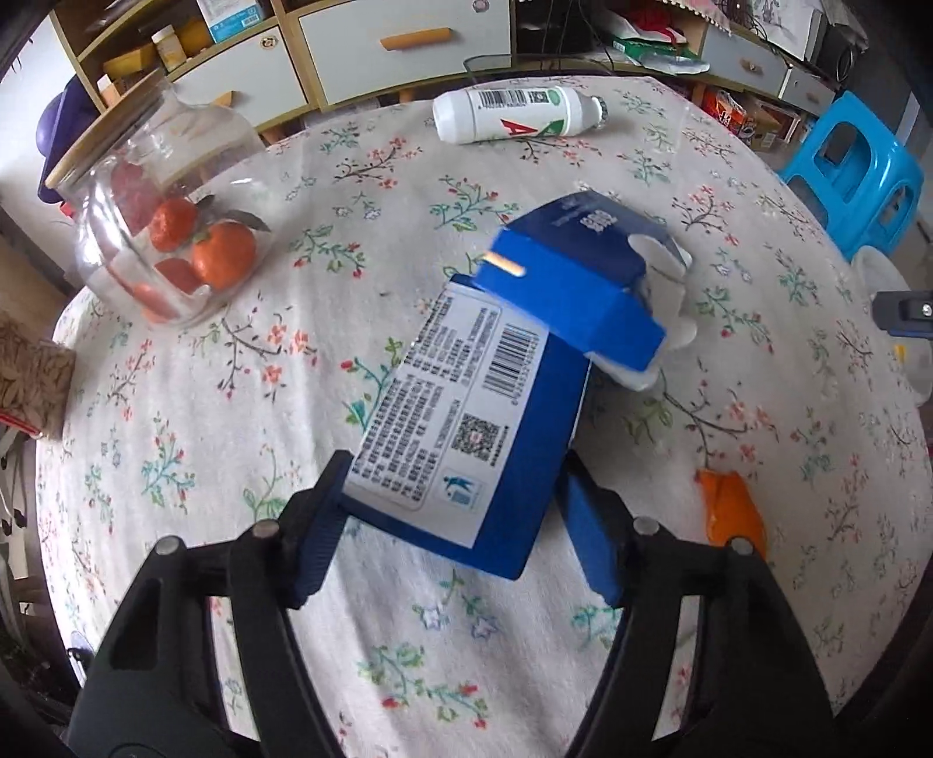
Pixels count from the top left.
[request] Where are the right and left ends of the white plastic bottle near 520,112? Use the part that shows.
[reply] 607,111 and 434,123
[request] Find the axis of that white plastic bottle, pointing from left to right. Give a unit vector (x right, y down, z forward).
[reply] (0.98, -0.21, 0.02)
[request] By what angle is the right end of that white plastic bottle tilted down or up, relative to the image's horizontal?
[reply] up by 4 deg
